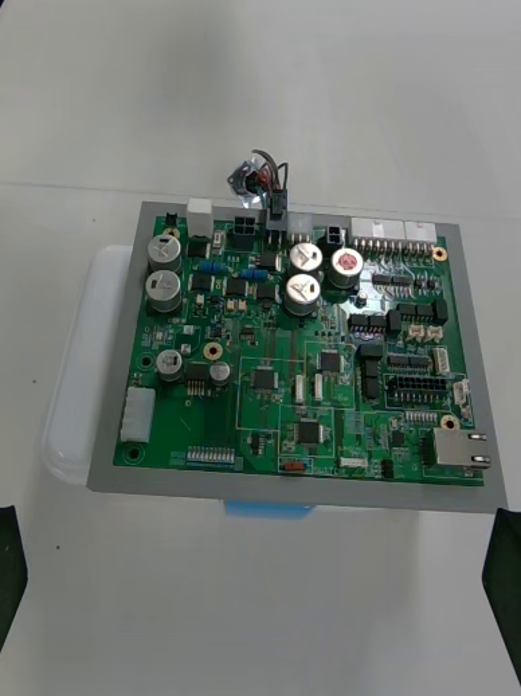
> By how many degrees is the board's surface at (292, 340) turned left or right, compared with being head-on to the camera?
7° right.
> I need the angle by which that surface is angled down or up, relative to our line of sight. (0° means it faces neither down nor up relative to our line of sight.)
23° up.
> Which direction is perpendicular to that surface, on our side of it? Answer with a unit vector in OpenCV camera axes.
x=0.06, y=-0.37, z=-0.93
